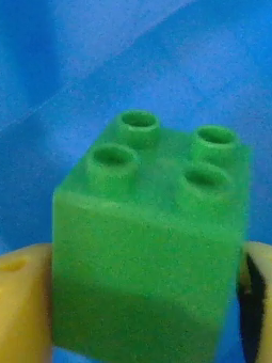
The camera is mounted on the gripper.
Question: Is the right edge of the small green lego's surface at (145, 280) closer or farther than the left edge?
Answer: closer

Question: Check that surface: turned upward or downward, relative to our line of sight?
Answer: downward

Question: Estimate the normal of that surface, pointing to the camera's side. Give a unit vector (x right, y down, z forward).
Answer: x=-0.20, y=0.45, z=-0.87

